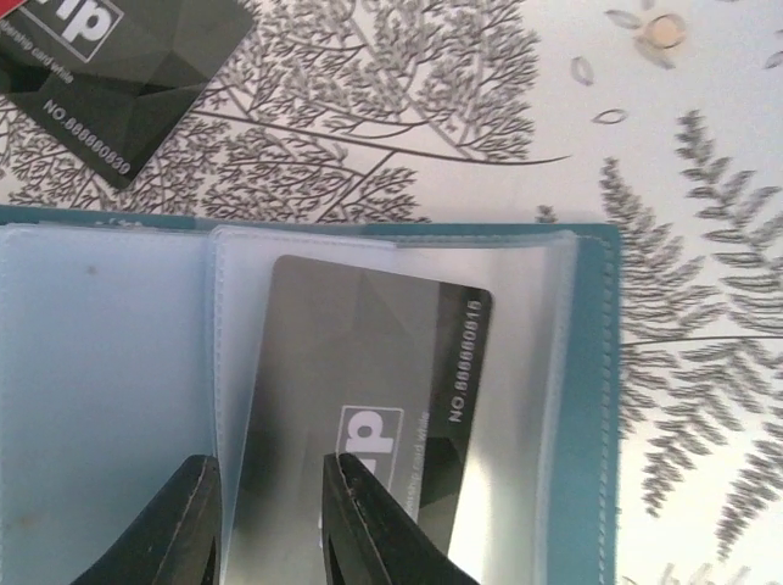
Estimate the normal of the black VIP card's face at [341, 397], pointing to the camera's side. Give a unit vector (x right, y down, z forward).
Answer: (0.52, 0.04, -0.85)
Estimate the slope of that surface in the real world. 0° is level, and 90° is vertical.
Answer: 23°
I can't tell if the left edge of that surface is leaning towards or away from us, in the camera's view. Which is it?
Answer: towards
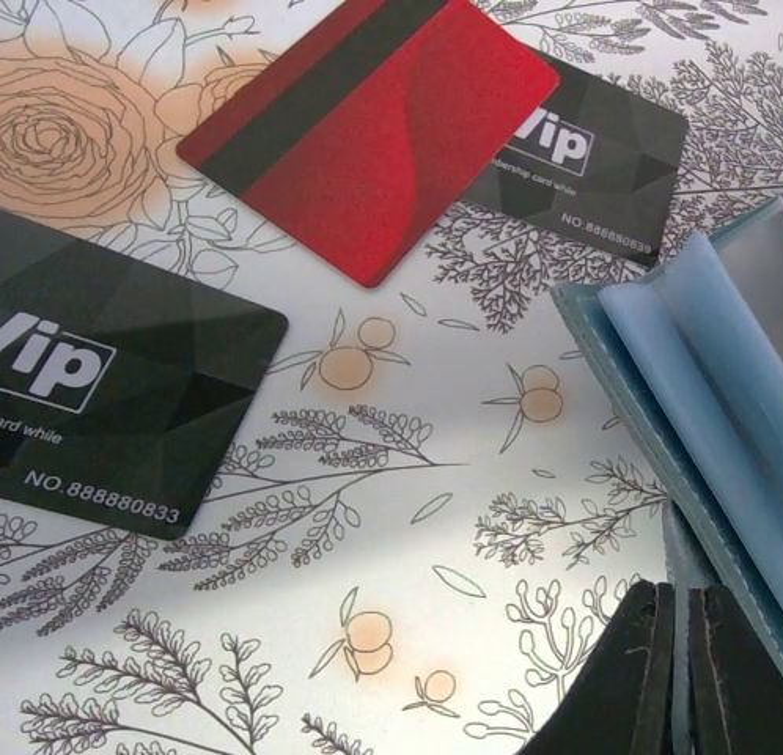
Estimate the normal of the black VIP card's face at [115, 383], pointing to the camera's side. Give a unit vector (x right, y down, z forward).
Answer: (0.02, -0.21, -0.98)
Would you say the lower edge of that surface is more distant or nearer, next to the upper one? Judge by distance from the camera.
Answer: nearer
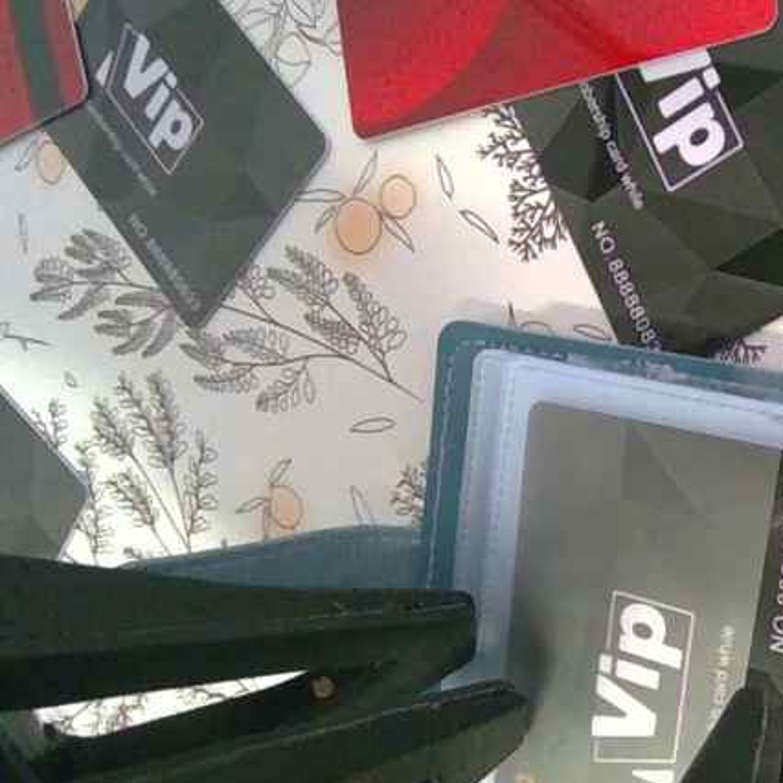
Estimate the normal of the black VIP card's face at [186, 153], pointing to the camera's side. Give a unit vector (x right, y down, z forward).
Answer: (-0.70, 0.02, -0.72)
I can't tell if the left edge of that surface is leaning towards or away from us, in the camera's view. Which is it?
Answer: away
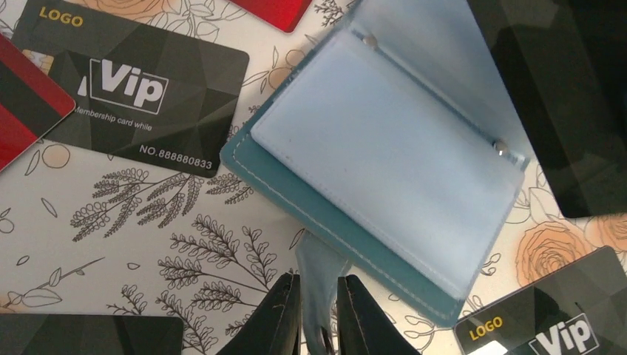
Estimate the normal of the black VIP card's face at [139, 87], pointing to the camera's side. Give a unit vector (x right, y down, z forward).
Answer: (0.14, -0.13, -0.98)
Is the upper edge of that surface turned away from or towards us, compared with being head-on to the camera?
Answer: away
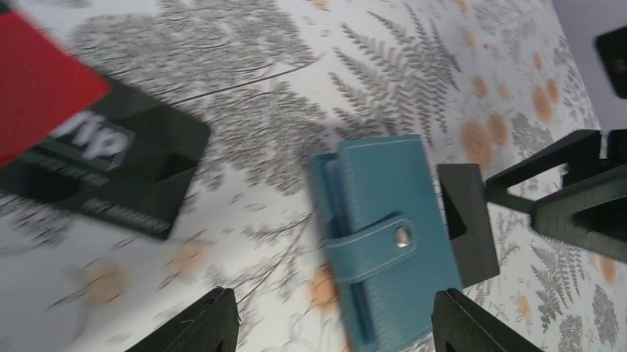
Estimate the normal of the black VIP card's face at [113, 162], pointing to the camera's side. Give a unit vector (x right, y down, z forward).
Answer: (0.52, -0.20, -0.83)
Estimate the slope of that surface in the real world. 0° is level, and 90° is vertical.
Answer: 0°
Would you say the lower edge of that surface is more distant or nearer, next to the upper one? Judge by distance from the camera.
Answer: nearer
